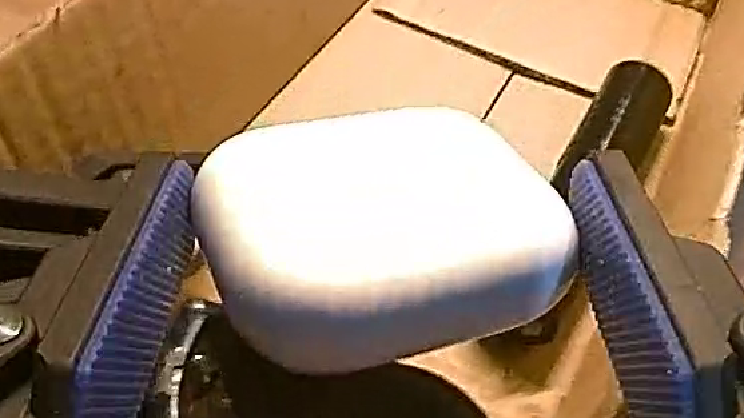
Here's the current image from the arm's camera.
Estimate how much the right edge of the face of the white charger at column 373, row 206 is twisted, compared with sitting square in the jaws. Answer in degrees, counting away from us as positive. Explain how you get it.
Normal (right, down, forward): (0.00, -0.60, -0.80)
Line between the fingertips: (1.00, 0.00, -0.01)
Result: 0
